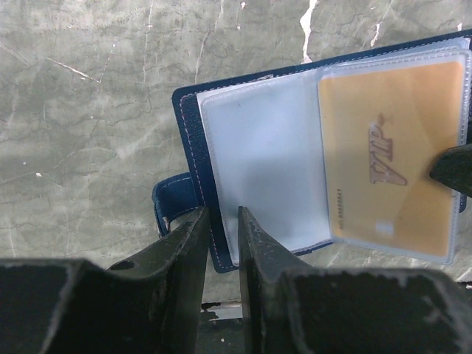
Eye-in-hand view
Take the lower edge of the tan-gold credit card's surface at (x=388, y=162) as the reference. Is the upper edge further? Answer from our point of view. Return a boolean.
false
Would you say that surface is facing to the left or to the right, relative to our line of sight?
left
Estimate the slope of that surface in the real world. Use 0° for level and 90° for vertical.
55°
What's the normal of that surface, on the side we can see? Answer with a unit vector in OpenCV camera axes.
x=-0.69, y=0.31, z=-0.65
